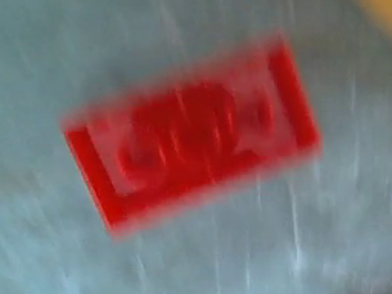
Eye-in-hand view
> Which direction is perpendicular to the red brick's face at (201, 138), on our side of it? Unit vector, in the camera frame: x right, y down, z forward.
(0.01, 0.06, -1.00)
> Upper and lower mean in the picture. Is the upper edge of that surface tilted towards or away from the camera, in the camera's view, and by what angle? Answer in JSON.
{"direction": "towards", "degrees": 2}
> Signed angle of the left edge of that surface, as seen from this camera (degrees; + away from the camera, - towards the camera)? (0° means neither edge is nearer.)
-1
